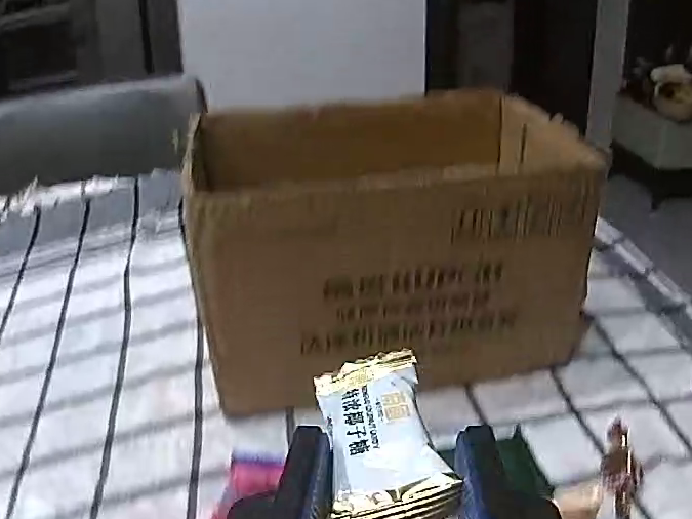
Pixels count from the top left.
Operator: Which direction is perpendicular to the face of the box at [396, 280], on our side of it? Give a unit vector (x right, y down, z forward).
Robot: x=0.17, y=0.51, z=-0.84
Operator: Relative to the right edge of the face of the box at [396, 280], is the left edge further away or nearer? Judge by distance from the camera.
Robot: nearer
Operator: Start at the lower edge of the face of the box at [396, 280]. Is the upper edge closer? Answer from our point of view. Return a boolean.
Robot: true
